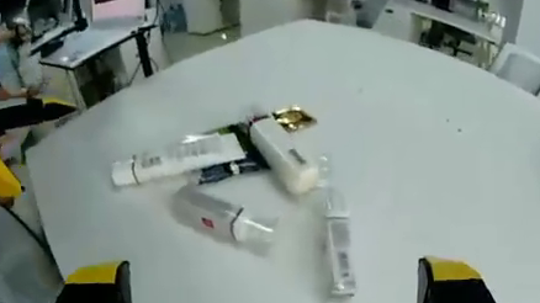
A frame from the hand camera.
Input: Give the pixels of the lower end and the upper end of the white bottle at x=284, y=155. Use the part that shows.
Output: x=311, y=189 and x=256, y=121
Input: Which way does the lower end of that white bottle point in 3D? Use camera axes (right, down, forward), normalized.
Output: x=0.47, y=0.61, z=-0.64
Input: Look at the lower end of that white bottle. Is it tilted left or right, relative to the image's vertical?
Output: right
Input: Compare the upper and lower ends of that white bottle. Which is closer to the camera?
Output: lower
